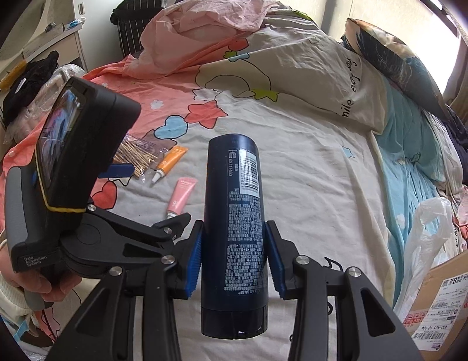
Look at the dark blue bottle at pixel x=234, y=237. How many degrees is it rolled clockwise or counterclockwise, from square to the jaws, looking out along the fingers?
3° counterclockwise.
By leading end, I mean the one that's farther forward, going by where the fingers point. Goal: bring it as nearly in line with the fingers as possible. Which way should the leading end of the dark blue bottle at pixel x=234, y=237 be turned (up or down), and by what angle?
Turn it 47° down.
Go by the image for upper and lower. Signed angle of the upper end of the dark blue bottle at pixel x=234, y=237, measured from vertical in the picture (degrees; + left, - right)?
2
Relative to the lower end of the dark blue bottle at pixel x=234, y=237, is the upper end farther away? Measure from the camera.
Yes.
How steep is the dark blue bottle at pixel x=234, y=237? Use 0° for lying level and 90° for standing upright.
5°.
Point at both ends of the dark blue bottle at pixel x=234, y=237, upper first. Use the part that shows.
x=231, y=134 and x=238, y=339
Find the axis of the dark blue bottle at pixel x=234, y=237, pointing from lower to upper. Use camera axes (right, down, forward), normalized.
[-0.03, -0.88, 0.47]
